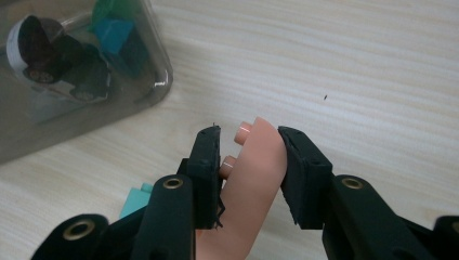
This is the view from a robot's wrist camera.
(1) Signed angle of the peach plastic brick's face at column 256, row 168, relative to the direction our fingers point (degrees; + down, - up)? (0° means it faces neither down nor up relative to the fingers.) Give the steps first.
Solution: Normal (right, down, forward): [0.12, -0.27, -0.96]
Fingers: [-0.01, -0.31, 0.95]
Result: -34
